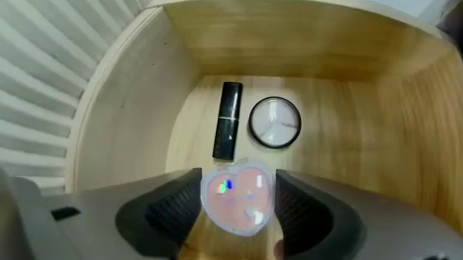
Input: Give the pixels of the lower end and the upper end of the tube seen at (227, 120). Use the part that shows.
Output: (223, 159) and (232, 81)
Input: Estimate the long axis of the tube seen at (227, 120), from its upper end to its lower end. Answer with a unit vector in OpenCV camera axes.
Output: [-0.12, 0.99, -0.02]
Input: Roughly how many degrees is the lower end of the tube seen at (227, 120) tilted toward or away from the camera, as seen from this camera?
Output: 5° toward.
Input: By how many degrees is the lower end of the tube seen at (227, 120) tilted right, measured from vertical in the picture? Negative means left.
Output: -7
